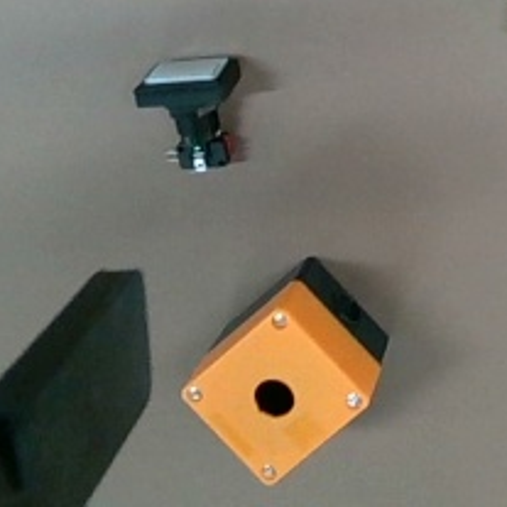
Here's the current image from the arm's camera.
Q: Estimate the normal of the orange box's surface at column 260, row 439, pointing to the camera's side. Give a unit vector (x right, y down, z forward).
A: [-0.31, 0.39, -0.87]
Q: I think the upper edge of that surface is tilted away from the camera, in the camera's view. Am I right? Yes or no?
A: No
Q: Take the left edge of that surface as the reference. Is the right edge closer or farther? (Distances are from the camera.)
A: Closer
